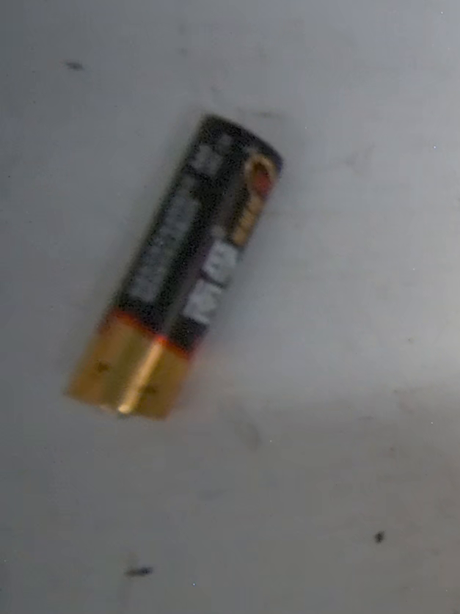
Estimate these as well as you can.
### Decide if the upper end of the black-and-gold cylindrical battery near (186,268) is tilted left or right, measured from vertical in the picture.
Right.

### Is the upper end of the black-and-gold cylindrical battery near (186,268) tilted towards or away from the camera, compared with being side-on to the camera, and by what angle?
Away by 4 degrees.

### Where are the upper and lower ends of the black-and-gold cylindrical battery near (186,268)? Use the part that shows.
(250,130) and (118,414)

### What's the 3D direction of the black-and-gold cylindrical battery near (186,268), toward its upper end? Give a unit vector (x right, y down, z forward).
[0.38, -0.93, 0.04]

